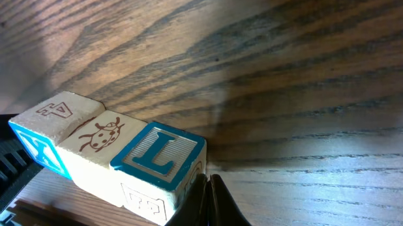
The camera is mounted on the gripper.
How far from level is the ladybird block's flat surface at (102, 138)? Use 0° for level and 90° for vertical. 89 degrees
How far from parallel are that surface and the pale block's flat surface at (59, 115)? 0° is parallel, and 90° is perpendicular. 1 degree
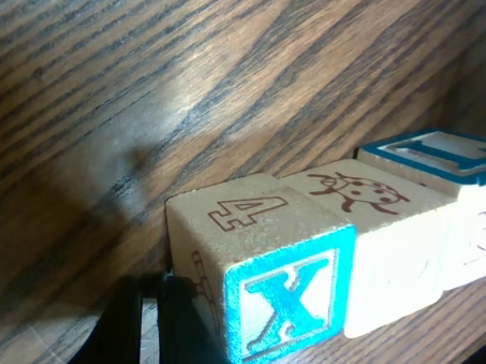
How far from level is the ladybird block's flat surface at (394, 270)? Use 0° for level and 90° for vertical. 1 degree
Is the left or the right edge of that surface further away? right
